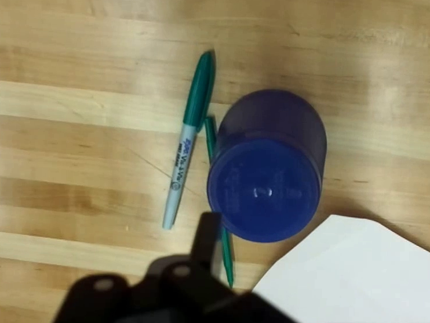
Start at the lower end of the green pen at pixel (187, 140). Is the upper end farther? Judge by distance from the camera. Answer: No.
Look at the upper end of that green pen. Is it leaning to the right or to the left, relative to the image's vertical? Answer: Right.
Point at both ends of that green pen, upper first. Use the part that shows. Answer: (210, 50) and (165, 229)
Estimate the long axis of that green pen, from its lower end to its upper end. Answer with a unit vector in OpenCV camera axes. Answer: (0.25, -0.89, -0.37)
